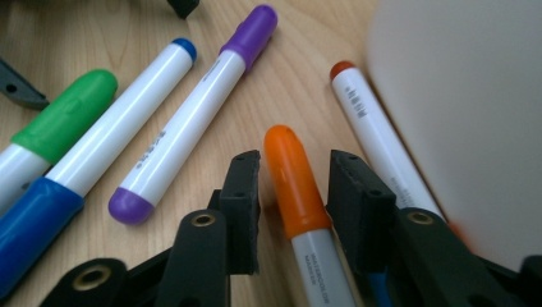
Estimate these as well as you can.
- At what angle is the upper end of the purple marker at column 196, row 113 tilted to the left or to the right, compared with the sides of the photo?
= to the right by 35 deg
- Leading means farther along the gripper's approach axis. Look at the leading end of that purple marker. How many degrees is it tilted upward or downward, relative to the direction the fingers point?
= upward by 41 deg
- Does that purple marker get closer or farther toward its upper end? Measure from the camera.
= farther
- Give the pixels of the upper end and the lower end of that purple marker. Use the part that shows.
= column 271, row 8 and column 121, row 221
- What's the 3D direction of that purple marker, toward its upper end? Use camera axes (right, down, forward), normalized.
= [0.38, -0.79, 0.47]
